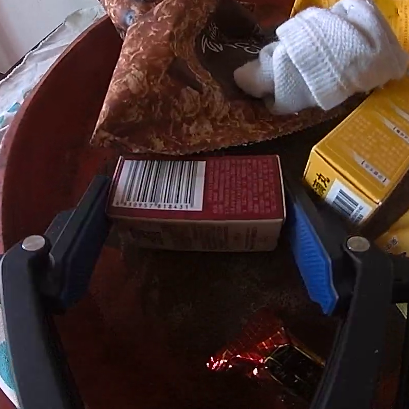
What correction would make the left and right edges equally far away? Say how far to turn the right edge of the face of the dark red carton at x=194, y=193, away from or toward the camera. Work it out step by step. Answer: Normal (right, down, forward): (-0.05, -0.44, -0.90)
Result: turn it 5° away from the camera
